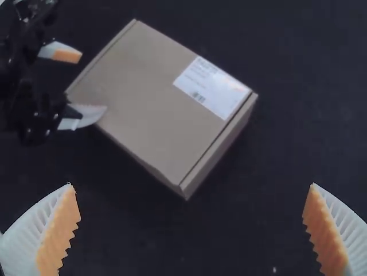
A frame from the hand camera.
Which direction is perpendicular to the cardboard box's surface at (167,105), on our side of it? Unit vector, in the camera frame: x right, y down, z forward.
(-0.06, -0.32, -0.95)
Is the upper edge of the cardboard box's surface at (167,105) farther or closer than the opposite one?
Farther
